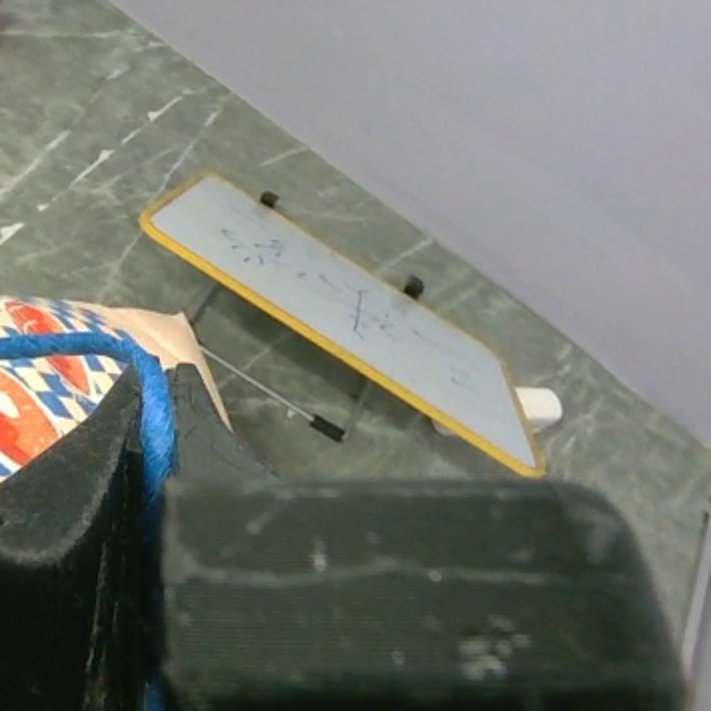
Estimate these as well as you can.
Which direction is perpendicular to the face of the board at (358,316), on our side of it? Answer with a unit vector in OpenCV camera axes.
(0.56, -0.76, -0.33)
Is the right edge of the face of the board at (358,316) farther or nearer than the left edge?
Farther
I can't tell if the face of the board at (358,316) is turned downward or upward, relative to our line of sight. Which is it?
Up
